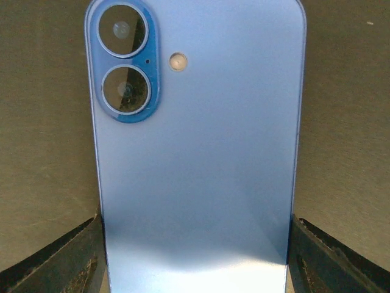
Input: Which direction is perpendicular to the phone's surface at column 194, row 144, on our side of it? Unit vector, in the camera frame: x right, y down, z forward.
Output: (0.01, 0.21, -0.98)
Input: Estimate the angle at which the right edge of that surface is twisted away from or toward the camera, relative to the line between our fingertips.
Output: Away from the camera by 1°.
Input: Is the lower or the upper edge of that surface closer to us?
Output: The upper edge.
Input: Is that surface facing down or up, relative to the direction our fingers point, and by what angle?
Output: Up by 13°.
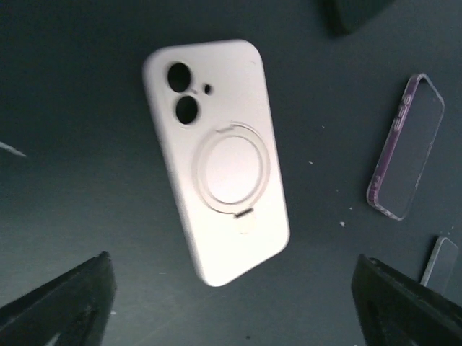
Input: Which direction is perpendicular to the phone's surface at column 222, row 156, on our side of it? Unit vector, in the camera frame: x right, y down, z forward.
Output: (0.54, 0.14, -0.83)
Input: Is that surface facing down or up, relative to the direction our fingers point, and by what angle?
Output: Up by 16°.
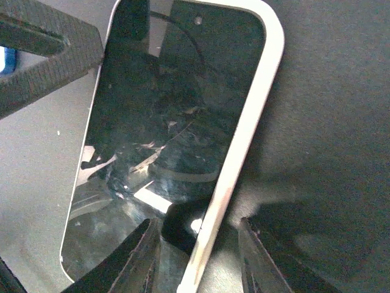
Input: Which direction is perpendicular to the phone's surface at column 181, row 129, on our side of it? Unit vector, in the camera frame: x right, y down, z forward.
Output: (-0.45, 0.06, -0.89)
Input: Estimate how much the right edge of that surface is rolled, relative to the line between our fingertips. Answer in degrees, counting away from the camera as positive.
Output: -26
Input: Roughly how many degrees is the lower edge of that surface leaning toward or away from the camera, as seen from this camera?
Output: 0°.
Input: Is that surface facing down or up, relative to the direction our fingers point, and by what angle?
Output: Up by 22°.
